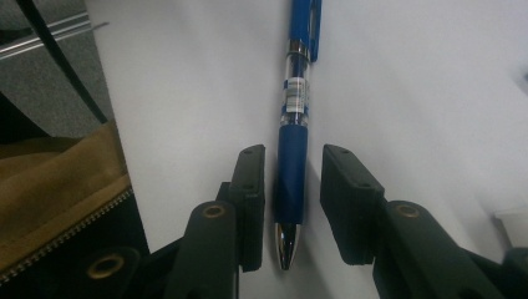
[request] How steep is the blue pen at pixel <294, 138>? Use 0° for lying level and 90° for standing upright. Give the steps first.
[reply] Ends: upper <303, 0>; lower <285, 269>
Axis, lower to upper (right, down, forward): x=0.10, y=-0.96, z=0.28
Up: x=-0.01, y=-0.31, z=-0.95
Result: 2°.
